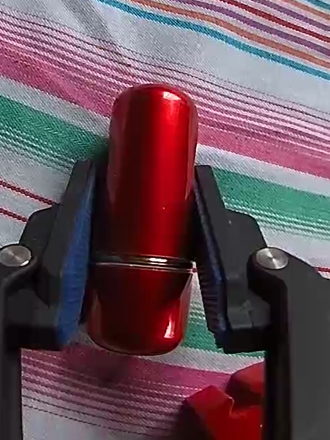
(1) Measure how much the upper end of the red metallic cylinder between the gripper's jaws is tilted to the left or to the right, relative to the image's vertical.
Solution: 7 degrees right.
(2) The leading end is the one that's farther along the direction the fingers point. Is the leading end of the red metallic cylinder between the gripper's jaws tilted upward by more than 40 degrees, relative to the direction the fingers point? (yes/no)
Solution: Yes.
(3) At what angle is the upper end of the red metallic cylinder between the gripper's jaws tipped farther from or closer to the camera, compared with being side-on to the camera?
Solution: 3 degrees farther.
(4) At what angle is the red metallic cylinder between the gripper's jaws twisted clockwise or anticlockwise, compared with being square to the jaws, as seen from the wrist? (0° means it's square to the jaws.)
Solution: 8 degrees clockwise.
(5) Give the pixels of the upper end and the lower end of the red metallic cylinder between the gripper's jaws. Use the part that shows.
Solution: (160, 84) and (129, 353)
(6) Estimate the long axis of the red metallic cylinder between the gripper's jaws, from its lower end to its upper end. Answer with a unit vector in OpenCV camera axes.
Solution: (0.10, -0.99, 0.06)
